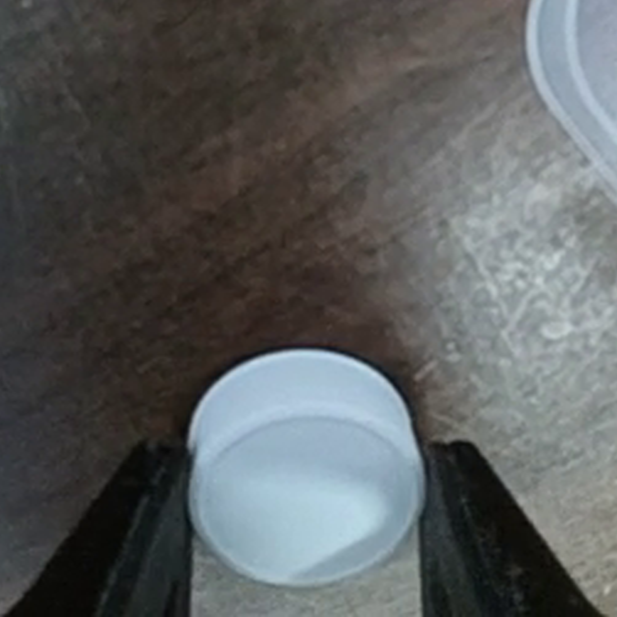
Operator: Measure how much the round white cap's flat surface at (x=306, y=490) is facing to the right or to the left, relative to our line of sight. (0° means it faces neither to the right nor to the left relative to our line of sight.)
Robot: right by 4 degrees
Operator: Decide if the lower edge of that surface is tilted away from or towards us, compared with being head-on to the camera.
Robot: away
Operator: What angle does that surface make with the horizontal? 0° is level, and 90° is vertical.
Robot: 4 degrees
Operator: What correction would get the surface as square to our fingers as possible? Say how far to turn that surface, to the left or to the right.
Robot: turn it left by 4 degrees
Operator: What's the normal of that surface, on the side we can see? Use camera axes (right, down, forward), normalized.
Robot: [0.07, 0.36, -0.93]
